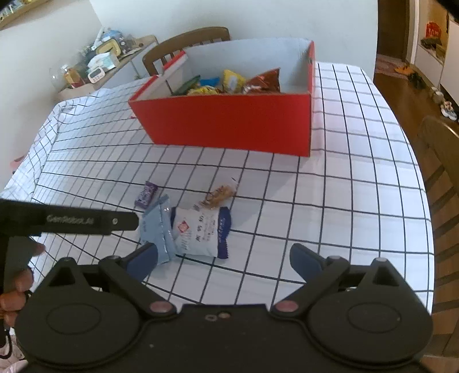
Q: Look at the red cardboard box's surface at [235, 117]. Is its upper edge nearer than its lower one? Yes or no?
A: yes
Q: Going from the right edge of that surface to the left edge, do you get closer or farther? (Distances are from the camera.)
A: farther
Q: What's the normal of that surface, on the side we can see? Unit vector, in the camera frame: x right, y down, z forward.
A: [-0.30, 0.86, -0.41]
